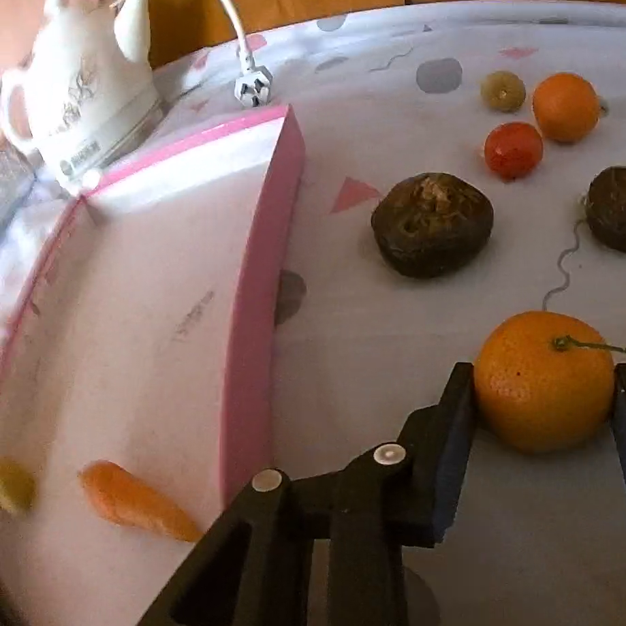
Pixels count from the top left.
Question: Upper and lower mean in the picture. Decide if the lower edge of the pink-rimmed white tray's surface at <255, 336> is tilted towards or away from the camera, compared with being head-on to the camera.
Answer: Towards.

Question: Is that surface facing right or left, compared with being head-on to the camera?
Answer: Right.

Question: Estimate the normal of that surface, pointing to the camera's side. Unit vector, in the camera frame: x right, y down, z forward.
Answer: (0.95, -0.17, -0.28)

